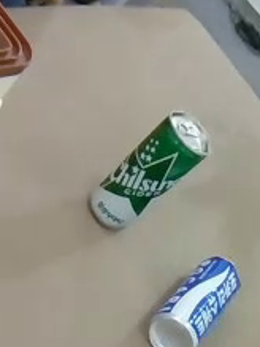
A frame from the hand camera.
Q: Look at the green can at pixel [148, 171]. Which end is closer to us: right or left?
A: Right.
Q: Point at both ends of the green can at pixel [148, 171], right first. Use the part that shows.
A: [199, 123] and [98, 220]
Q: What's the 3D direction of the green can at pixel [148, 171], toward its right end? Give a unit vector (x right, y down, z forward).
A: (0.59, -0.60, -0.55)
